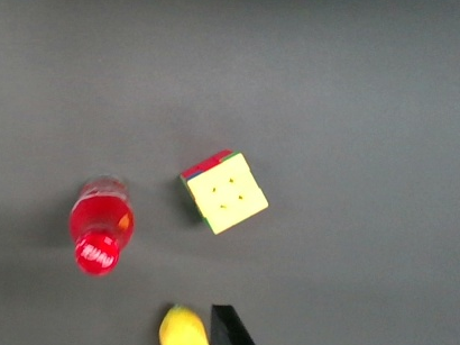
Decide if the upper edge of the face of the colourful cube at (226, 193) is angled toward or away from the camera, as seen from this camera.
toward
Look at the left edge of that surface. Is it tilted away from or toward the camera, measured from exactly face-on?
toward
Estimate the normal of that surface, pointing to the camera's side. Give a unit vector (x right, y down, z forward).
x=0.29, y=0.11, z=-0.95
